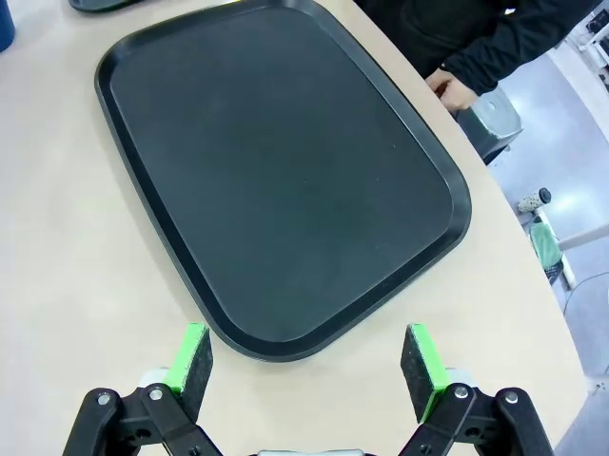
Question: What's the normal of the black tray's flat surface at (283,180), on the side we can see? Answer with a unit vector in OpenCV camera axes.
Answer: x=0.22, y=-0.30, z=-0.93

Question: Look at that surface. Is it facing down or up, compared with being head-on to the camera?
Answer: Up

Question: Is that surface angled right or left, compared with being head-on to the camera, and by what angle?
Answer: 10° right

